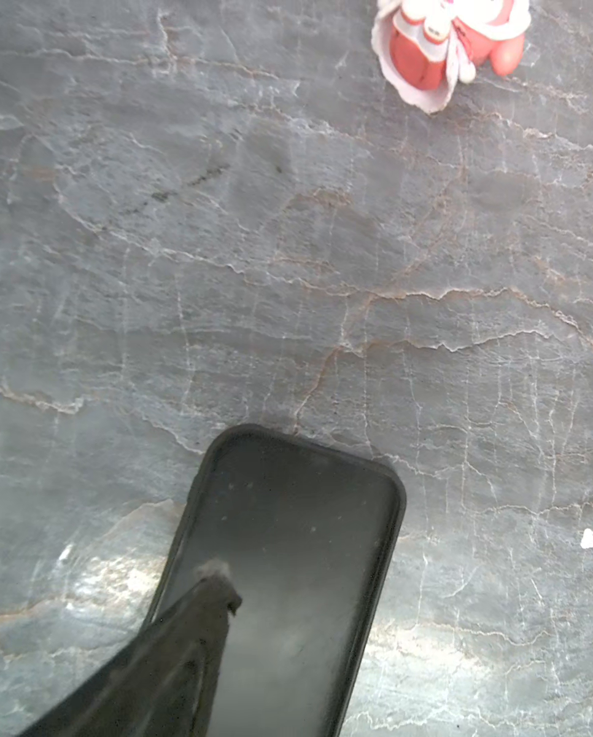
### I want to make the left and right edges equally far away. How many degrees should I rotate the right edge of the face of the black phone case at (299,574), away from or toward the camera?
Turn it toward the camera by 3 degrees

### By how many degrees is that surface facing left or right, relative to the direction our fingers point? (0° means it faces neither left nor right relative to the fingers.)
Right by 19 degrees

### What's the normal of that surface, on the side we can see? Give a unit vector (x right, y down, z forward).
[0.01, 0.03, -1.00]

